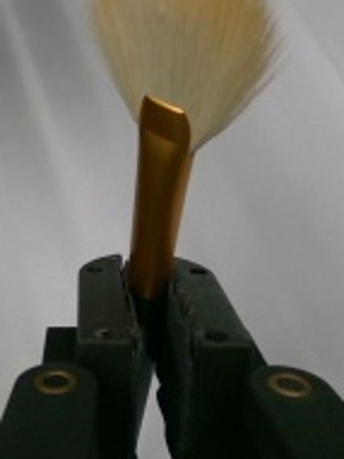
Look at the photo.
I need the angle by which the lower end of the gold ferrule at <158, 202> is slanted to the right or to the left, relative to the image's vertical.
9° to the left.

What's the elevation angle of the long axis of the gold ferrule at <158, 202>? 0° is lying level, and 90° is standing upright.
50°.

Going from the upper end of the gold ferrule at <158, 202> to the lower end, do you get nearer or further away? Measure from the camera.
Further away.

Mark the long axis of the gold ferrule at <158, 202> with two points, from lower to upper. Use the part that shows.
<143, 300> and <174, 99>

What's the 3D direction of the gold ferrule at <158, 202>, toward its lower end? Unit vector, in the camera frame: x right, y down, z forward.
x=-0.15, y=0.90, z=0.41

